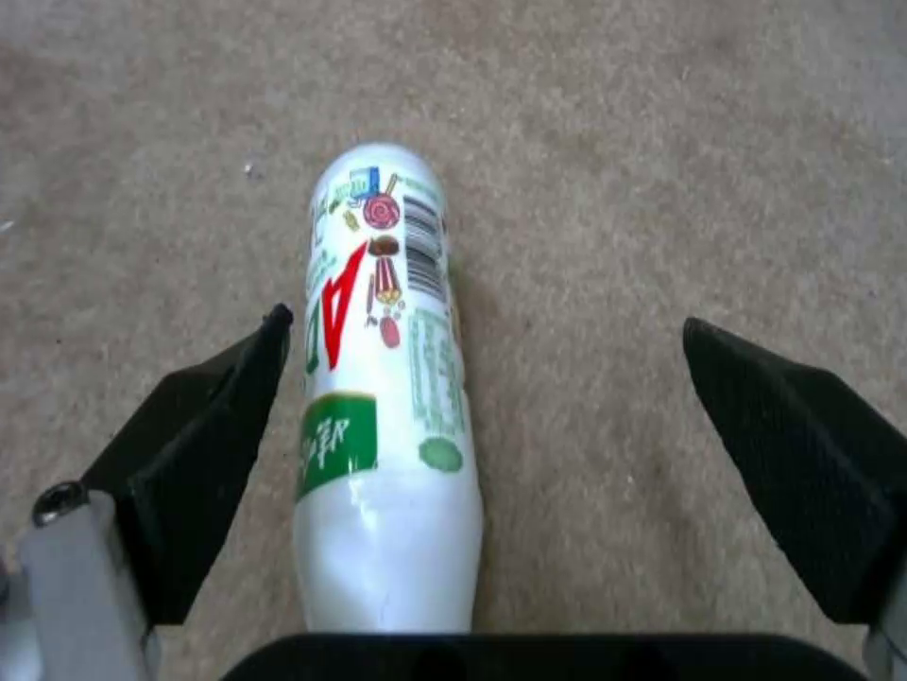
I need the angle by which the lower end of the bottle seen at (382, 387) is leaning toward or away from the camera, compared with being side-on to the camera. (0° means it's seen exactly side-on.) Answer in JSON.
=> {"direction": "toward", "degrees": 31}
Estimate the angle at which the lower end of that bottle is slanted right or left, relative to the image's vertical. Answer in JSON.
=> {"direction": "right", "degrees": 2}
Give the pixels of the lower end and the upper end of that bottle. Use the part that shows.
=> (390, 644) and (376, 144)
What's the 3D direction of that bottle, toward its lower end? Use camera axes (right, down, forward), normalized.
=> x=0.11, y=0.86, z=-0.50
